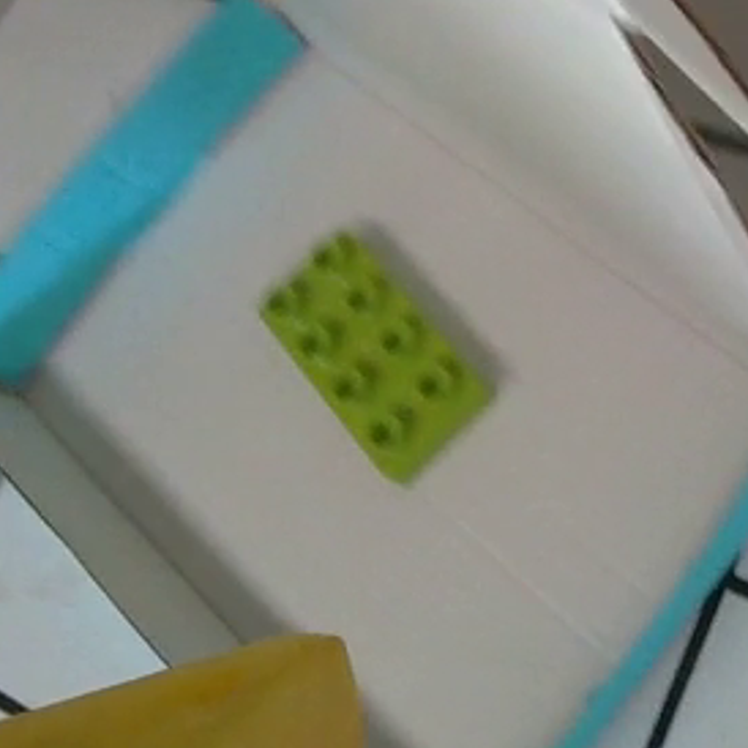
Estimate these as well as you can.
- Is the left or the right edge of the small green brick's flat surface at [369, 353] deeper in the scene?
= The left edge
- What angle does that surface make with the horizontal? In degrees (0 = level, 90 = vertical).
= 2 degrees
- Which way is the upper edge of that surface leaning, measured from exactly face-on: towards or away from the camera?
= Away from the camera
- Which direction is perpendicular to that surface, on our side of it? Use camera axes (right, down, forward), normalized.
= (-0.46, -0.26, -0.85)
